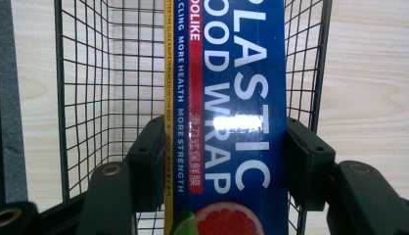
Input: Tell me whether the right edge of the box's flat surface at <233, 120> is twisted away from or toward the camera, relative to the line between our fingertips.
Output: away
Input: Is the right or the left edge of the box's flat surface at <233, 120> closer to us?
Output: left
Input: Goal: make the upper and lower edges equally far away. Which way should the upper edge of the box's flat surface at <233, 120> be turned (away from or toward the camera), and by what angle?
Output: turn it 1 degree toward the camera
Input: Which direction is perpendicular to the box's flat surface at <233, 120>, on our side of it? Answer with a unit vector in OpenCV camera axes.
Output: x=0.18, y=-0.03, z=-0.98
